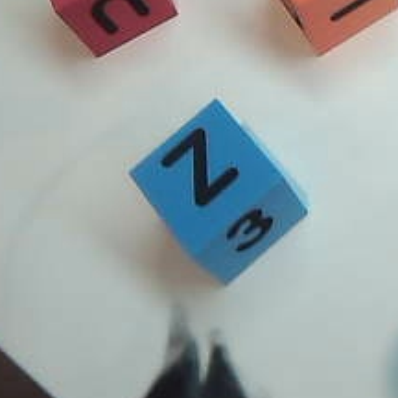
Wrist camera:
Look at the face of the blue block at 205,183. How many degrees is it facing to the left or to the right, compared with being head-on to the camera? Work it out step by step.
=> Normal (right, down, forward): x=-0.31, y=-0.31, z=-0.90
Result: To the left by 19 degrees.
